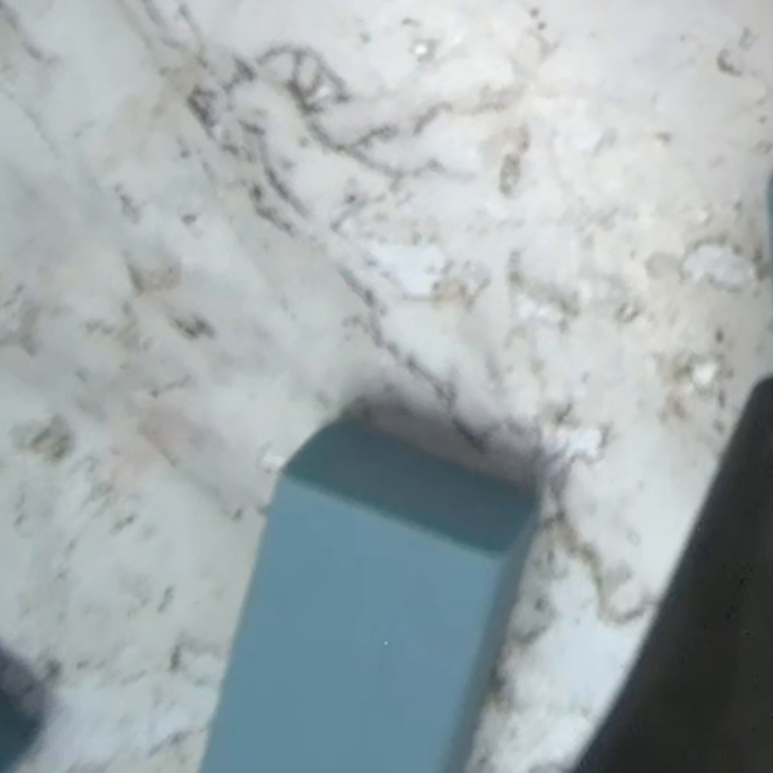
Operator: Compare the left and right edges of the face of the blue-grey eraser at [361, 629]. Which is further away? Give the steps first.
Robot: Normal (right, down, forward): (-0.45, 0.45, -0.77)
Result: the left edge
